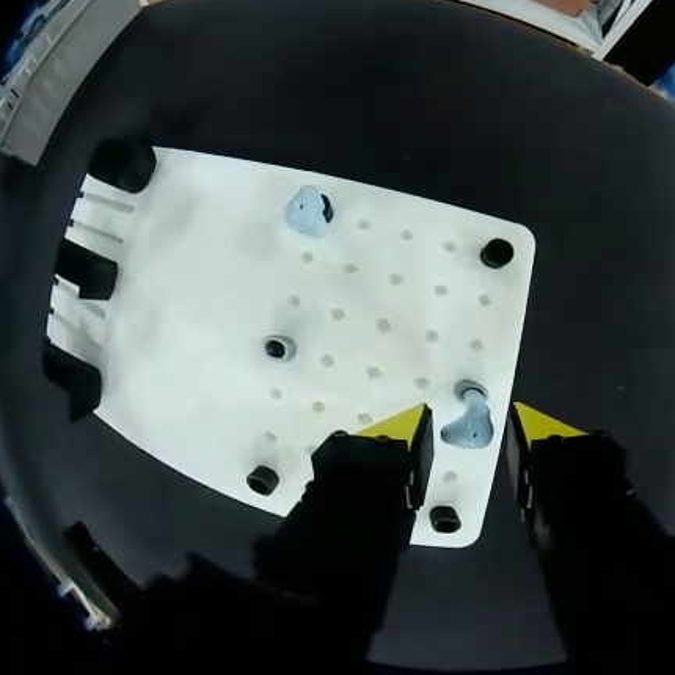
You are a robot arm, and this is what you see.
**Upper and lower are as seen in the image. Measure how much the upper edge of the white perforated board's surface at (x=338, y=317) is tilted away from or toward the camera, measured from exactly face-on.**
5 degrees away from the camera.

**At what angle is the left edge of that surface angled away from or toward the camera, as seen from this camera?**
9 degrees away from the camera.

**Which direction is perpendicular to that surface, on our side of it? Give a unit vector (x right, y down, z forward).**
x=-0.15, y=-0.03, z=-0.99

